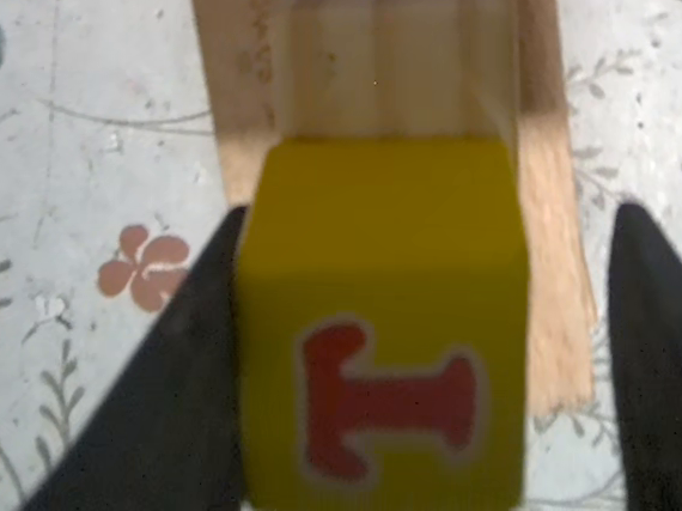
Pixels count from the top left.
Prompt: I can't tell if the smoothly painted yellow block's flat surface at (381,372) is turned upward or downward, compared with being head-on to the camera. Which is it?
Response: down

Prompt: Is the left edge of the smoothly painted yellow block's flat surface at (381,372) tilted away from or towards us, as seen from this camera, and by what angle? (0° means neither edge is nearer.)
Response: away by 1°

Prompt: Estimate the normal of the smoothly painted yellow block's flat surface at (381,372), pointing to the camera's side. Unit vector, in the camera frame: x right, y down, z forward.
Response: x=-0.06, y=0.59, z=-0.81

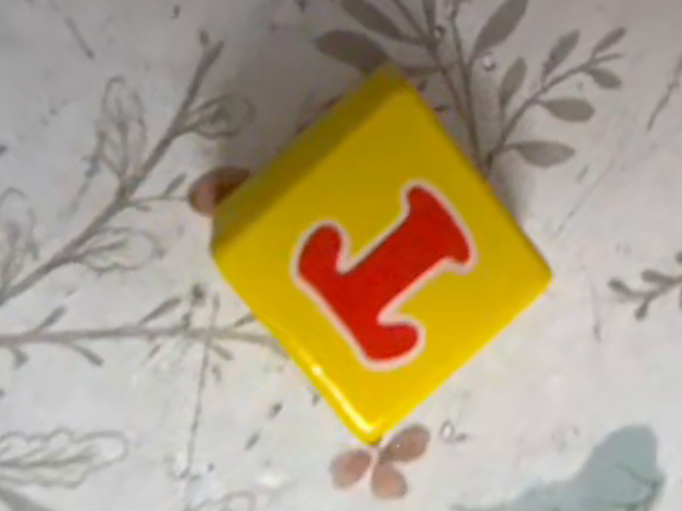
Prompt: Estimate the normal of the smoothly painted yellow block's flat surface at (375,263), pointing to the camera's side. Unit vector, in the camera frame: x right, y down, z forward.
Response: x=0.07, y=0.25, z=-0.97

